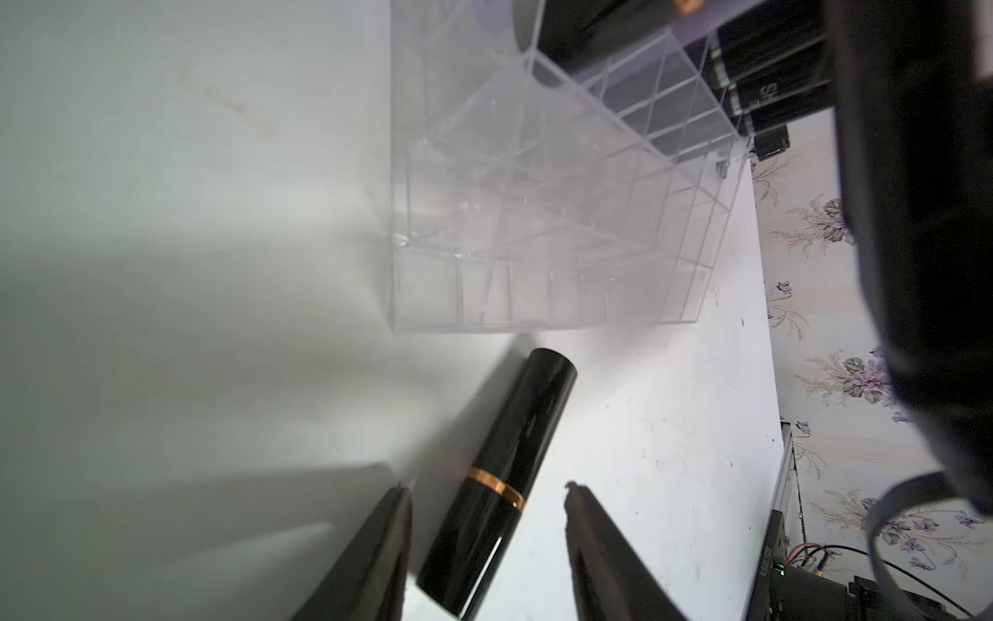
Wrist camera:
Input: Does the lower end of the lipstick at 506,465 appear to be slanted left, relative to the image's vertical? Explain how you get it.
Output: Ends: lower 443,607; upper 556,352
Result: yep
